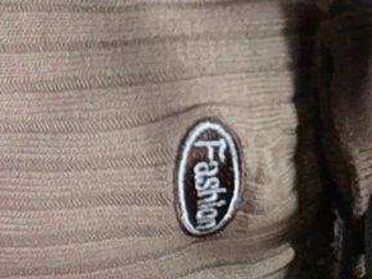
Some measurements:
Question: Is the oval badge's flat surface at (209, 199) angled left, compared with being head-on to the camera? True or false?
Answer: False.

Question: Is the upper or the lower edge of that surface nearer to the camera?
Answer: Upper.

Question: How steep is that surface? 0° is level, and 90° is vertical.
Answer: 15°.

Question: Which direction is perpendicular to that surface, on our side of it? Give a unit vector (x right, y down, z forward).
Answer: (0.35, 0.49, -0.80)

